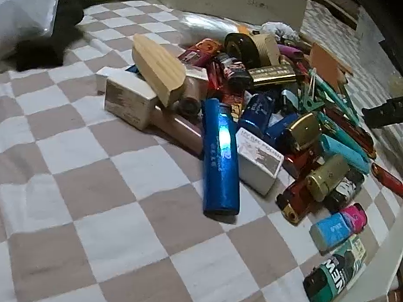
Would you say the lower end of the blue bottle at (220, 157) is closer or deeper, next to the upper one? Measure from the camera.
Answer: Closer
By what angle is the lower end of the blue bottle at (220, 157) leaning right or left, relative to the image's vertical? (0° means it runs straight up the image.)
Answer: 3 degrees right
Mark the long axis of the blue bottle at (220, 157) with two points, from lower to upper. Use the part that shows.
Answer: (221, 215) and (214, 98)
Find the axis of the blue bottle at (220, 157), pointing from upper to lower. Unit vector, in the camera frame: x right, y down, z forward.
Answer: [-0.01, 0.85, -0.52]
